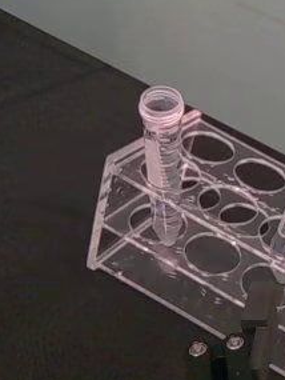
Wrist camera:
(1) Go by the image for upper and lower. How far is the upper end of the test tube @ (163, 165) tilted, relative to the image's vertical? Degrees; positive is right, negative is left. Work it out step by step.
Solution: Ends: upper (161, 87); lower (167, 245)
Result: -2
